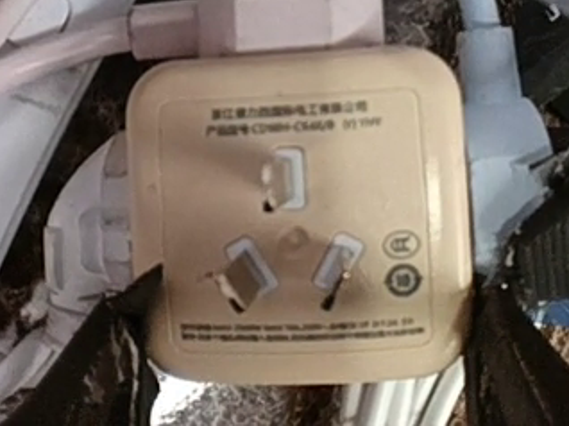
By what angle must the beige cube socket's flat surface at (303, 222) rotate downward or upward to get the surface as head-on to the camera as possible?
Turn it upward by 6°.
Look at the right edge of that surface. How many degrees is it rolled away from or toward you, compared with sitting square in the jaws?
Toward me by 3°.
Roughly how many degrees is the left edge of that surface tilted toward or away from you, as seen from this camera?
Away from me by 4°.
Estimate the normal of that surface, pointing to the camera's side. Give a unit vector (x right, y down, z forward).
(-0.10, 0.09, -0.99)
